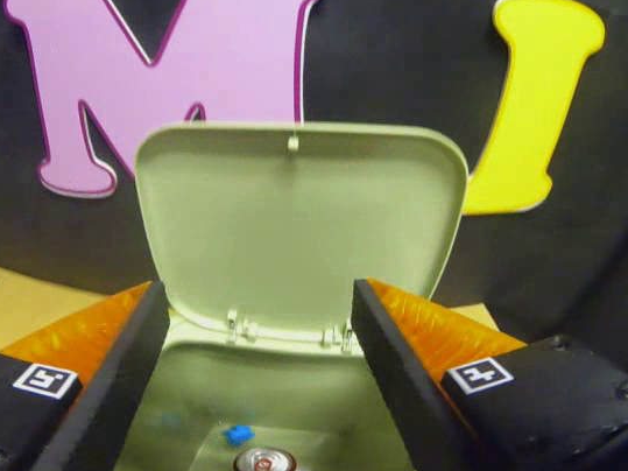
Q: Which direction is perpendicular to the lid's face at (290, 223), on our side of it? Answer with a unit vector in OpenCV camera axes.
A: x=-0.03, y=0.56, z=-0.83
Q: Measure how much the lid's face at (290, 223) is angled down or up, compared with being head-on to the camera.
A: 32 deg down
